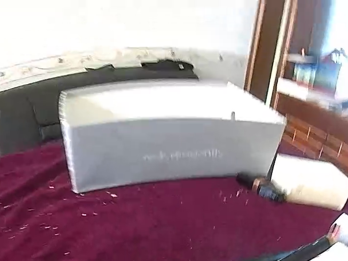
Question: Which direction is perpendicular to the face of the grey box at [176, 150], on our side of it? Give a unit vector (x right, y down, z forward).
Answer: [0.30, 0.41, -0.86]

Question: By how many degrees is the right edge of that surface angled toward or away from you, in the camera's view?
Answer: 21 degrees away

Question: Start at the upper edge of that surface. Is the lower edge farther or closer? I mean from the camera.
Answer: farther

